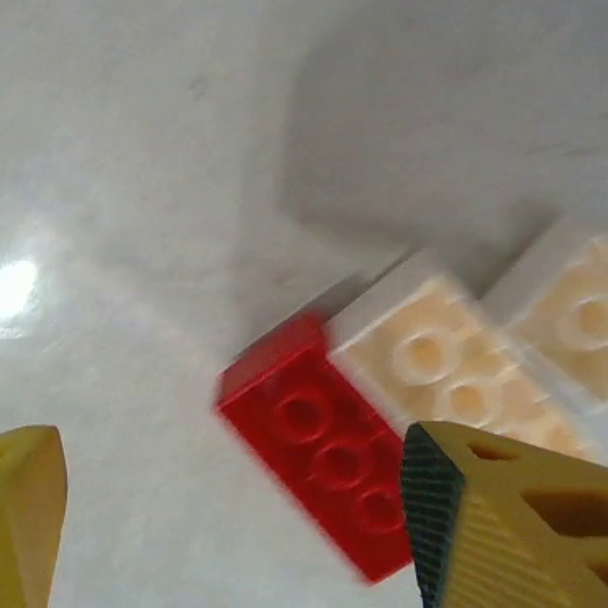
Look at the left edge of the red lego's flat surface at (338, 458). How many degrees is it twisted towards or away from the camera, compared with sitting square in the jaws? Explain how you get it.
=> Normal (right, down, forward): [0.03, 0.33, -0.94]
Line between the fingertips: [0.99, -0.02, 0.11]
Result: 4° away
